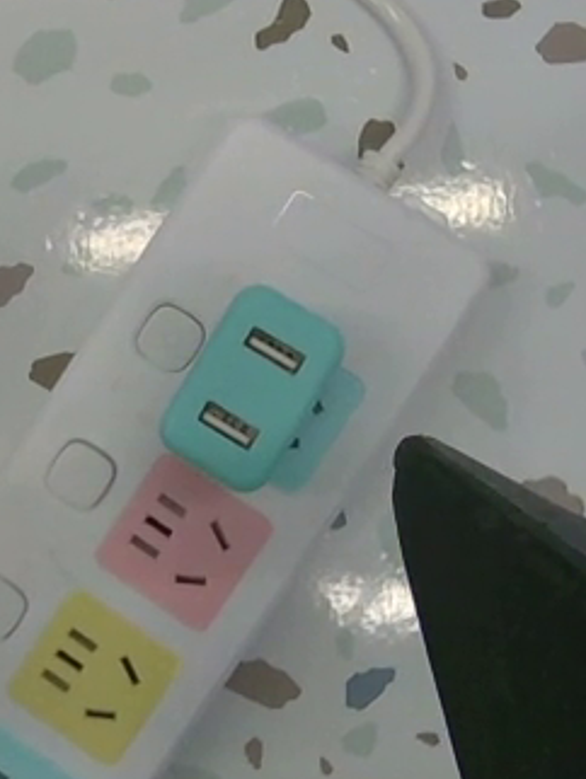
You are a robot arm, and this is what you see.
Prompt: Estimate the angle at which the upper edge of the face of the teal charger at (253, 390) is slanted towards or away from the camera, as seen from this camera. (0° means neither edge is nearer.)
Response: 1° away

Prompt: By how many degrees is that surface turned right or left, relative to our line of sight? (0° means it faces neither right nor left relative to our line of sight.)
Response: 1° right

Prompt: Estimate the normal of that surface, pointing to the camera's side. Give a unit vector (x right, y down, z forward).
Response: [0.07, -0.02, -1.00]

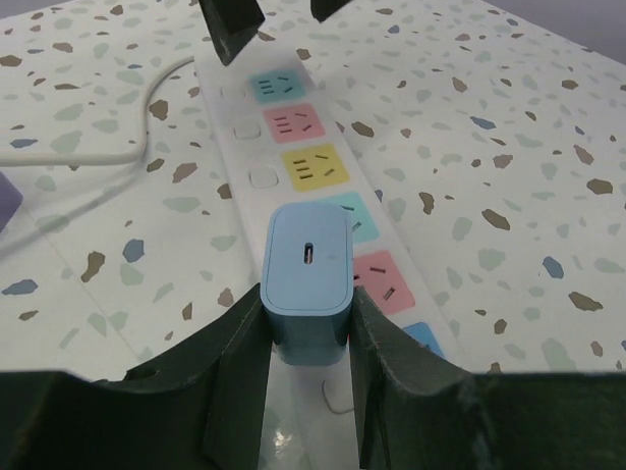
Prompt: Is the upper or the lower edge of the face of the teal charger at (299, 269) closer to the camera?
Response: lower

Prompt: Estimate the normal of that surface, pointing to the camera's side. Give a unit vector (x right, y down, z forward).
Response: [-0.02, -0.58, -0.82]

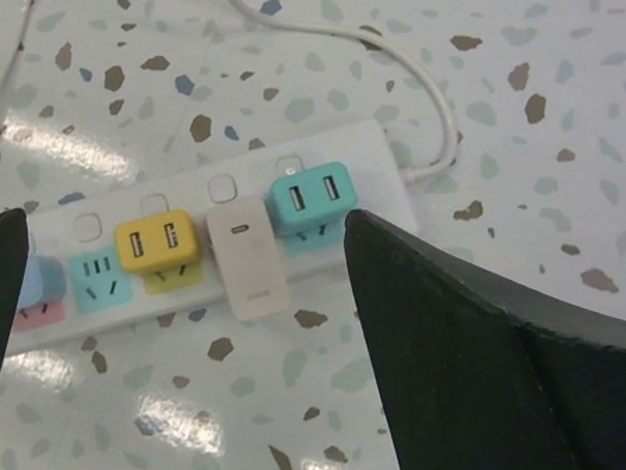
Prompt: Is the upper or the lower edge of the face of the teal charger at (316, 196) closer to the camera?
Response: lower

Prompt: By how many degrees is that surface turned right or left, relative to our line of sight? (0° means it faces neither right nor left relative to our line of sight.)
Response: 8° right

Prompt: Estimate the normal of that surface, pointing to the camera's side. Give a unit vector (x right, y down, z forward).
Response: [0.14, -0.12, -0.98]

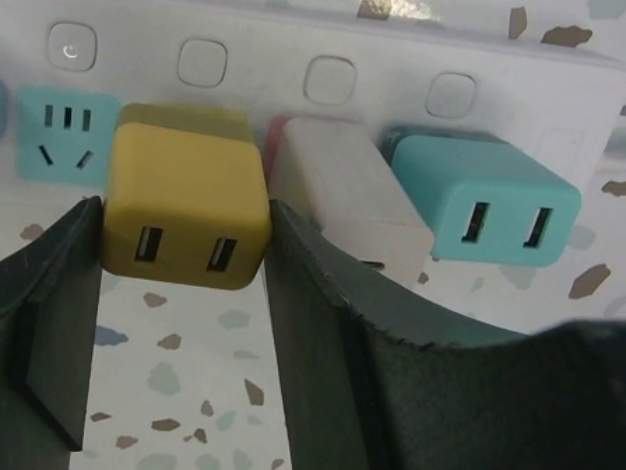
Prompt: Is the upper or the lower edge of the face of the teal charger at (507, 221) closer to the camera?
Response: upper

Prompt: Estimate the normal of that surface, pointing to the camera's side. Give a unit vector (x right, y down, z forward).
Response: [0.22, 0.47, -0.85]

